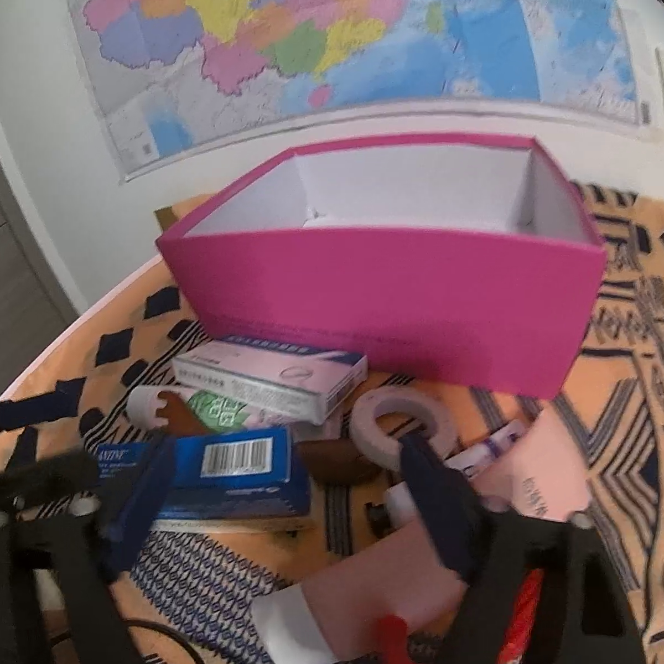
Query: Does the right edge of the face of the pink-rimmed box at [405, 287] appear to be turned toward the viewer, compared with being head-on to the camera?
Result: Yep.
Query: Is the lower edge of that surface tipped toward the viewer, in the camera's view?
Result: Nope.
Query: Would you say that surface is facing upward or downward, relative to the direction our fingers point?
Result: Down.
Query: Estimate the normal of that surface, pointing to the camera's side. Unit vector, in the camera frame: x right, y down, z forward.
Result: [-0.38, 0.67, -0.63]
